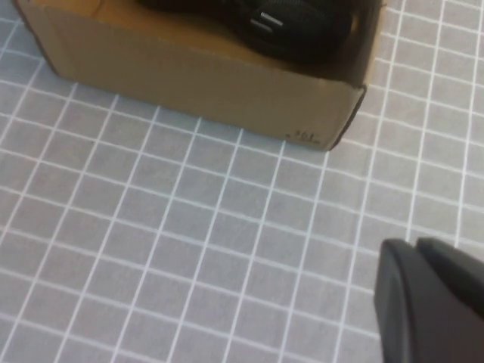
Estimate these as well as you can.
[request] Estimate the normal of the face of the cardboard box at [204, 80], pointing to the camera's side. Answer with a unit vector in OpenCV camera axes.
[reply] (-0.28, 0.90, -0.33)
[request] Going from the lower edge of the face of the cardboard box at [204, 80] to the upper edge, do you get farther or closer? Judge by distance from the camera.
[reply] closer
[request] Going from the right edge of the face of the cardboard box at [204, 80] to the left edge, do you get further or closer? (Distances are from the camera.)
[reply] further
